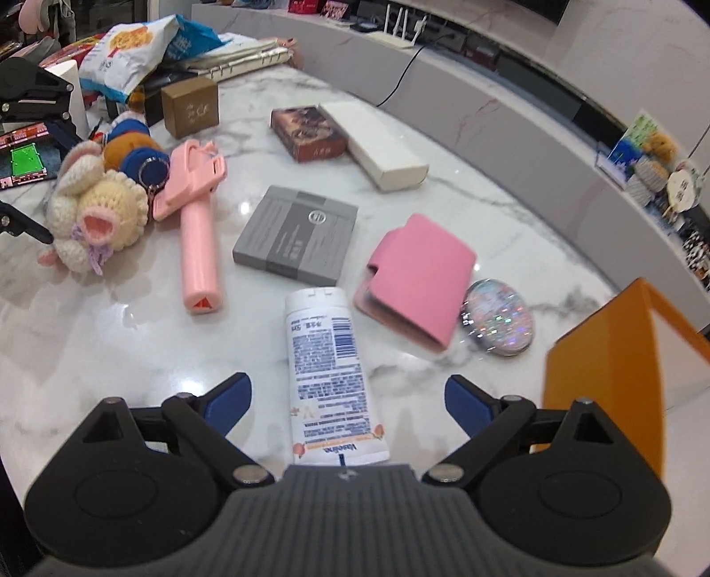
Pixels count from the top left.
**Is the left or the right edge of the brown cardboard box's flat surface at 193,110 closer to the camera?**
the left edge

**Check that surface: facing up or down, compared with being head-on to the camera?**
down

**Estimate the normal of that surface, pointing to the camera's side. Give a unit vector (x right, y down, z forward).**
x=0.69, y=0.67, z=-0.29

